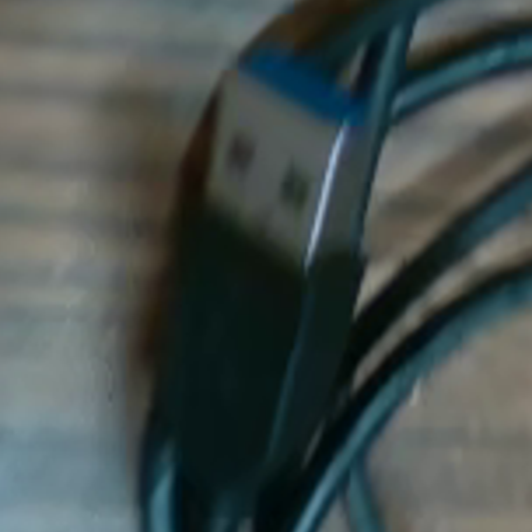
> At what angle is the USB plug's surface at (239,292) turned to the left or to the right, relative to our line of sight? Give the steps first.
Normal (right, down, forward): (-0.77, 0.24, -0.59)
Result: 54 degrees left
